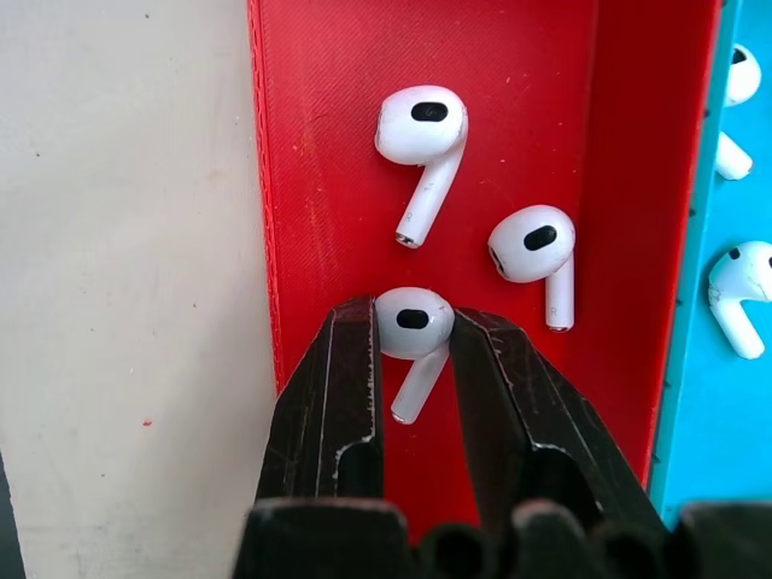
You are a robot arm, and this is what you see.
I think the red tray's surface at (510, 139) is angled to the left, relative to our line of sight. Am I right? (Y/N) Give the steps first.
Normal (right, down, forward): (0.16, 0.24, -0.96)
Result: N

